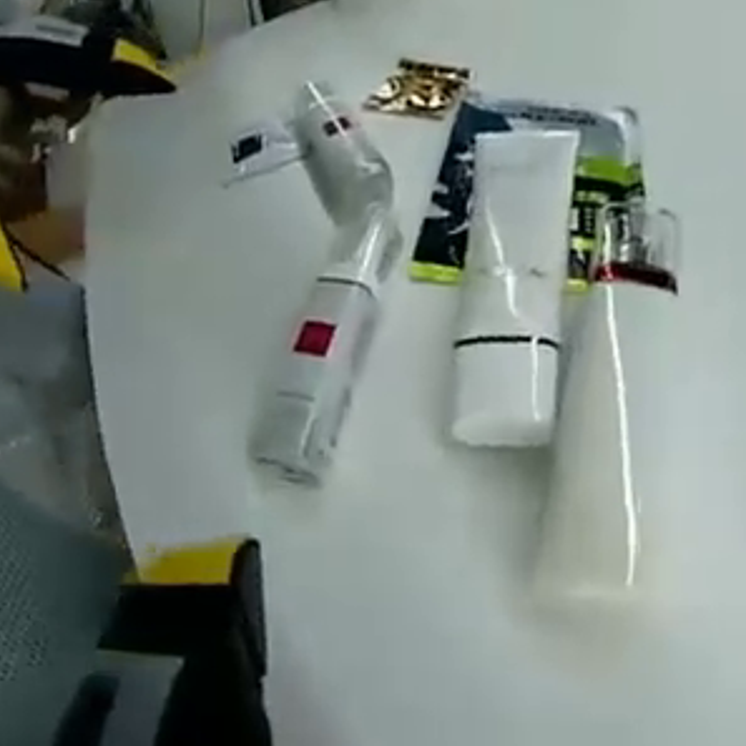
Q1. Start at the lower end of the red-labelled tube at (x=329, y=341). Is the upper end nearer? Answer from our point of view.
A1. no

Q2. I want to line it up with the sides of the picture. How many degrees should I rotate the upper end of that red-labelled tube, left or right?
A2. turn it left by 21°

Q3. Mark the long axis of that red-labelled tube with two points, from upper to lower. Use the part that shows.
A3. (x=384, y=209) and (x=283, y=476)

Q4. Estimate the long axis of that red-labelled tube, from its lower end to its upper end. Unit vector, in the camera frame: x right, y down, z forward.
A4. [0.28, -0.86, 0.42]

